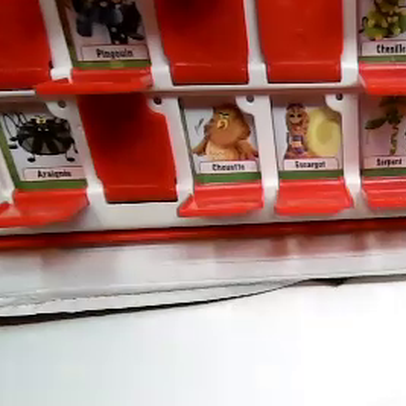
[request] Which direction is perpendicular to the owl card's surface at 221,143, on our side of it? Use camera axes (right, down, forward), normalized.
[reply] x=-0.14, y=0.36, z=-0.92
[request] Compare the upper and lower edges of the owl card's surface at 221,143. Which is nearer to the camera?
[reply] Upper.
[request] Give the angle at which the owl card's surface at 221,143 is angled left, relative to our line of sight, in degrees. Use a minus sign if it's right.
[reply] 7
